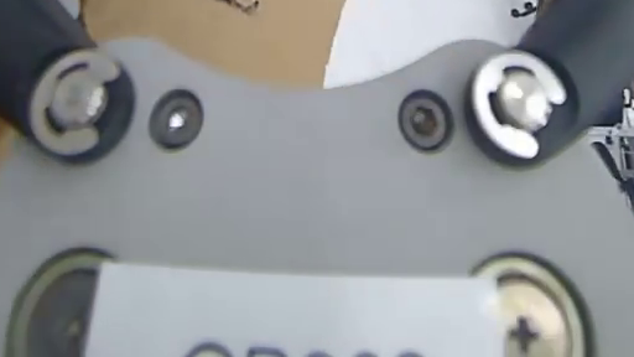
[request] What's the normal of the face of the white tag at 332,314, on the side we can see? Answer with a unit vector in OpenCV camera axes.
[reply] [0.00, -0.33, -0.94]
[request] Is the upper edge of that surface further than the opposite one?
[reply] yes
